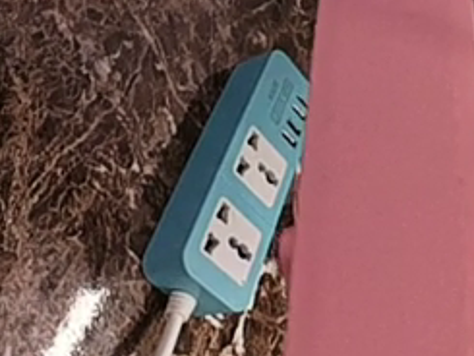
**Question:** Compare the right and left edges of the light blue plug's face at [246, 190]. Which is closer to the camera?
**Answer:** the left edge

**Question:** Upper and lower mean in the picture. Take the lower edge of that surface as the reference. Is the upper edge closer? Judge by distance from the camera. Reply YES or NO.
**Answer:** NO

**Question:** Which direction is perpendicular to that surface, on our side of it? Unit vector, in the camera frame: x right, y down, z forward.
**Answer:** (0.70, -0.20, -0.68)

